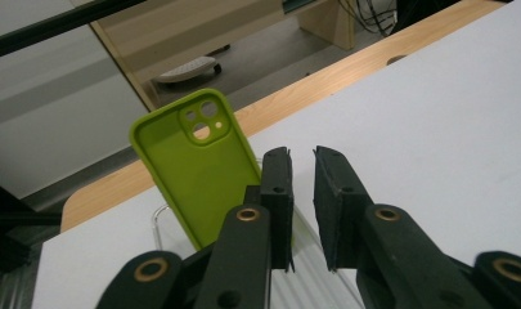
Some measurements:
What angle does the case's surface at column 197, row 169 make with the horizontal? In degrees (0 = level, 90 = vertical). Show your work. Normal (right, down, forward): (0.20, 0.15, -0.97)
Up: (-0.26, -0.68, -0.69)
Result: 59 degrees.
